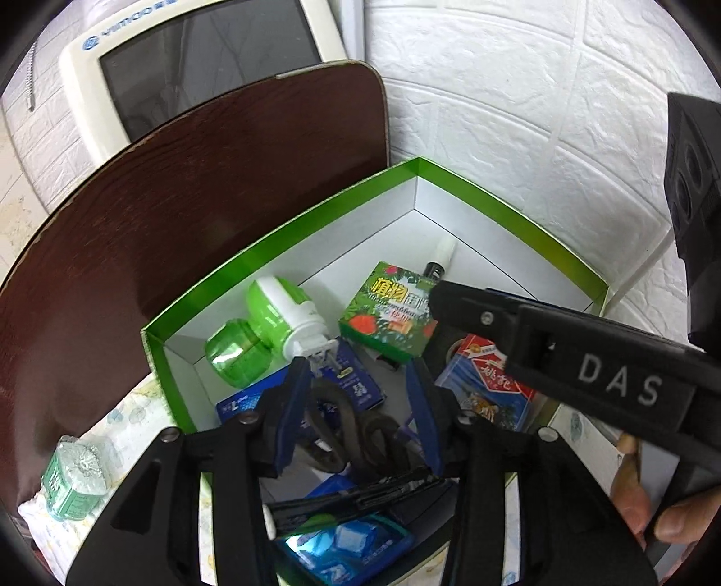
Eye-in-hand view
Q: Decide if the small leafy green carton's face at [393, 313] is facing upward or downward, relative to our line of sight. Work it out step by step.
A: Normal (right, down, forward): (-0.15, -0.56, -0.82)
Result: up
